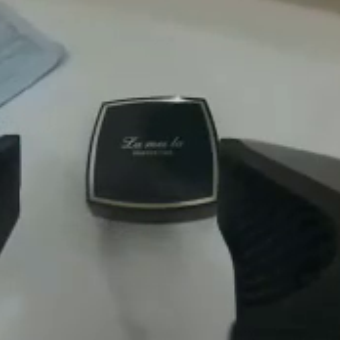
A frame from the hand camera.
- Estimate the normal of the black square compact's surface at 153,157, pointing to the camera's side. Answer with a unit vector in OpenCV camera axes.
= [-0.01, -0.42, -0.91]
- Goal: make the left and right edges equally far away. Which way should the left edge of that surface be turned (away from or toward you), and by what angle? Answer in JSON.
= {"turn": "toward", "degrees": 3}
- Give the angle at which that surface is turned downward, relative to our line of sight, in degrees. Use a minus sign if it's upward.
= -27
